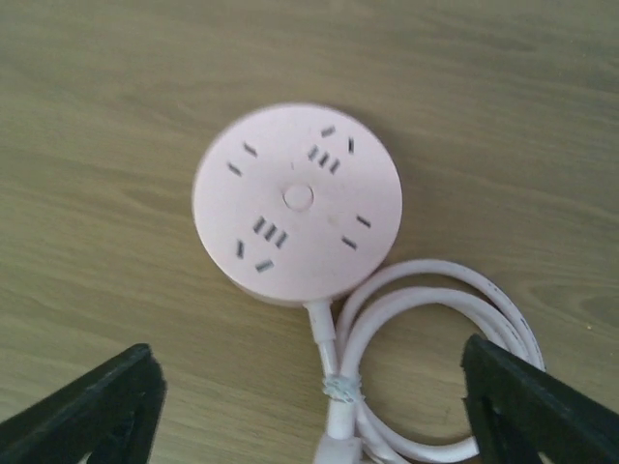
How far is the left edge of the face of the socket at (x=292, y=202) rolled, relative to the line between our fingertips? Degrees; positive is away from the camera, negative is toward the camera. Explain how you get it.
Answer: Normal (right, down, forward): [0.03, -0.26, -0.96]
Line between the fingertips: [1.00, -0.01, -0.01]
Result: -2
